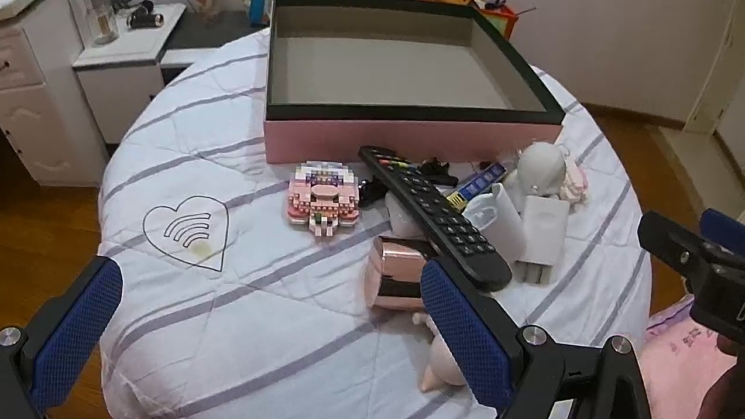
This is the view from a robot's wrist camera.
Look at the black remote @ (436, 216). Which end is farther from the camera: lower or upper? upper
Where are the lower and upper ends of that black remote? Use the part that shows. (503, 288) and (365, 145)
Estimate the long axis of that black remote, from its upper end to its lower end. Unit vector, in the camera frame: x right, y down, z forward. x=0.51, y=0.61, z=-0.61
